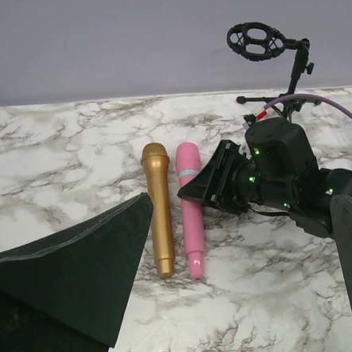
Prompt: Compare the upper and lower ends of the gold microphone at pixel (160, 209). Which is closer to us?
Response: Lower.

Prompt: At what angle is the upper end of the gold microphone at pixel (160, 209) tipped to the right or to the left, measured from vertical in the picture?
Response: 4° left.

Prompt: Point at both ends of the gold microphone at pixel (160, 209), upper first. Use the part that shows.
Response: (155, 143) and (165, 277)

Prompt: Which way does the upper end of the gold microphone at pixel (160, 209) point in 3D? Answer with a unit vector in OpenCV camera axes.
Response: (-0.09, -0.86, 0.50)

